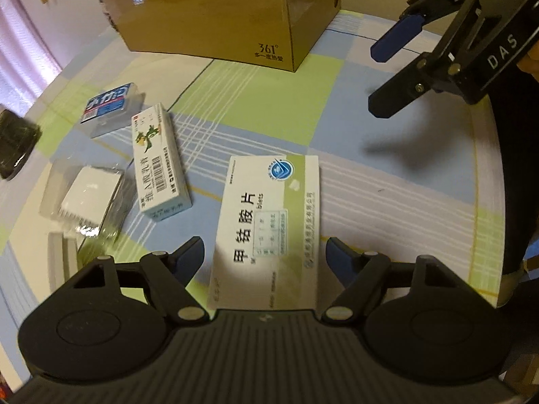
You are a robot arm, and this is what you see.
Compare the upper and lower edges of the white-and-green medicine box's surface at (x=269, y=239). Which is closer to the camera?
lower
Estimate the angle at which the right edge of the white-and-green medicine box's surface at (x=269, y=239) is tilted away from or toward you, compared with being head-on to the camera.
toward by 7 degrees
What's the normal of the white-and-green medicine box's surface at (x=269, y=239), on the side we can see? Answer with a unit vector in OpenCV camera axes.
[-0.12, -0.41, -0.91]
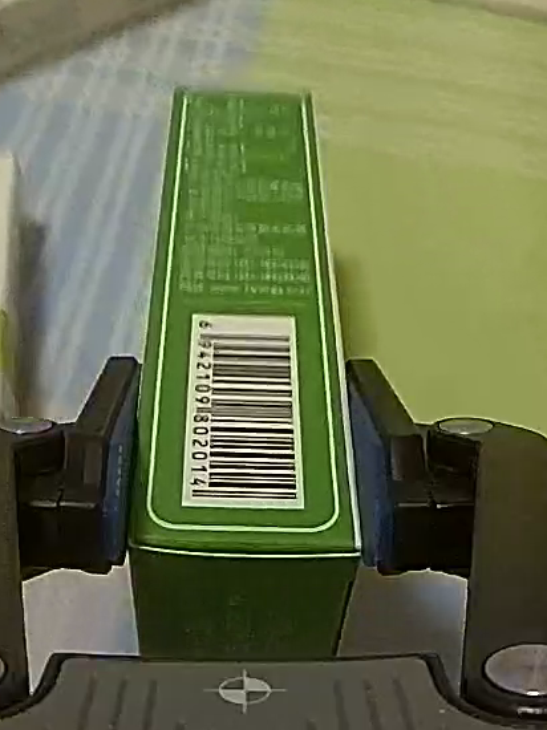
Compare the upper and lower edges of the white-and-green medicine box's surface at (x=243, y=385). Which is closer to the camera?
lower
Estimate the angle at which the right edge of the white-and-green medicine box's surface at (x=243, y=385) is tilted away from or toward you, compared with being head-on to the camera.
away by 1 degree
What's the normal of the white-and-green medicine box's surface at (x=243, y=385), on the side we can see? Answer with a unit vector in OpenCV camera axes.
[0.03, -0.70, -0.71]
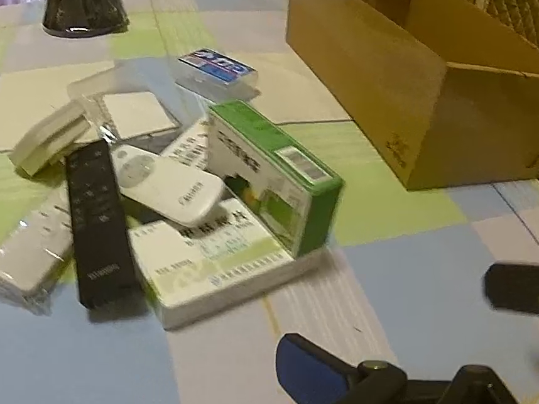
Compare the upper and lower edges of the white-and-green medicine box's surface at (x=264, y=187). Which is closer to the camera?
upper
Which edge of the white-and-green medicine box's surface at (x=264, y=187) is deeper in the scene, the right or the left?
left
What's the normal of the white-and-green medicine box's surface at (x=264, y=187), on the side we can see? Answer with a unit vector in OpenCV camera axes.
[-0.78, 0.28, -0.56]
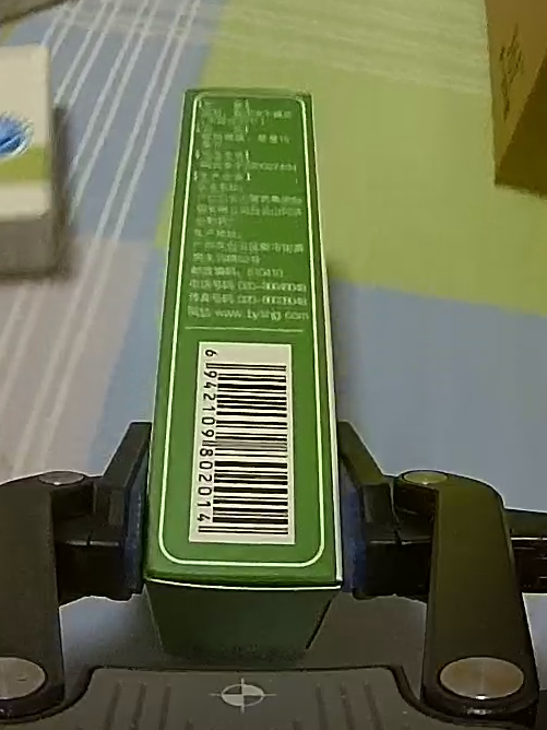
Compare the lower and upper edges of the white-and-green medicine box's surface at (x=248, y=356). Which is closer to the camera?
lower
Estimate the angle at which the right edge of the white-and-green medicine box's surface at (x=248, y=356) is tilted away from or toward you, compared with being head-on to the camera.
away by 4 degrees
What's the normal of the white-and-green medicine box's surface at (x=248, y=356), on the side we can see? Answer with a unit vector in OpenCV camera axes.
[0.08, -0.56, -0.82]
